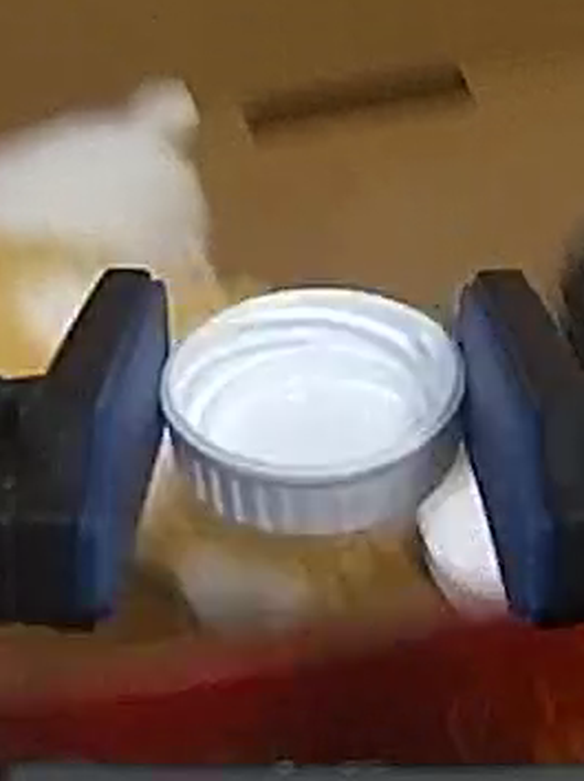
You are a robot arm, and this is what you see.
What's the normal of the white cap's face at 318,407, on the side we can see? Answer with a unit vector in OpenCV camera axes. [-0.03, -0.63, -0.78]
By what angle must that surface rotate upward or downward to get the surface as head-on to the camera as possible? Turn it 38 degrees downward
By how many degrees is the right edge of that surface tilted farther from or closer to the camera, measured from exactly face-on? 2 degrees closer to the camera
